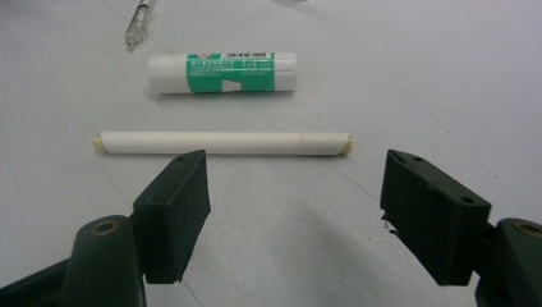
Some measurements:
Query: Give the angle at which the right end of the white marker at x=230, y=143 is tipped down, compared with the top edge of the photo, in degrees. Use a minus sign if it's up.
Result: 1
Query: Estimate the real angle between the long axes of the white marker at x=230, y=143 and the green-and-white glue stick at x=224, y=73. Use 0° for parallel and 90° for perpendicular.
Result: 3°.
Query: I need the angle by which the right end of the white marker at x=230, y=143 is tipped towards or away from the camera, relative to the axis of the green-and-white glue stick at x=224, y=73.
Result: 0°.
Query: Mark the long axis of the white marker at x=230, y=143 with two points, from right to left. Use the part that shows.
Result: x=352, y=144 and x=93, y=142
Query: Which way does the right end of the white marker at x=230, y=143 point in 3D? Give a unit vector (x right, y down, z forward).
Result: [1.00, 0.01, -0.04]
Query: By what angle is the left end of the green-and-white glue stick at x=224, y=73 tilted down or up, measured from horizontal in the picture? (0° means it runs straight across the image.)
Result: Down by 3°.
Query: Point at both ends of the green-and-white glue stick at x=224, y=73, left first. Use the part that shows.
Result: x=148, y=77 and x=296, y=70
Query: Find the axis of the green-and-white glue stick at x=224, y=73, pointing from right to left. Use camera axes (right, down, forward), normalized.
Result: [-1.00, 0.04, 0.03]
